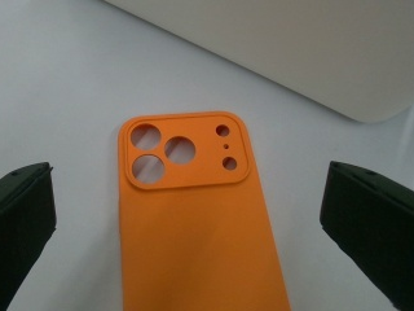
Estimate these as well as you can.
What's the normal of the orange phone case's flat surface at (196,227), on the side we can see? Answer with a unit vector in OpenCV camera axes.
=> [0.18, -0.38, -0.91]
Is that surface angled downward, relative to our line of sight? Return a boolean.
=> false
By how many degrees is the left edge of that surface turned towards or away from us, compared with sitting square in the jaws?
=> 1° towards
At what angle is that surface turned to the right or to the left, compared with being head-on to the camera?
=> 9° right
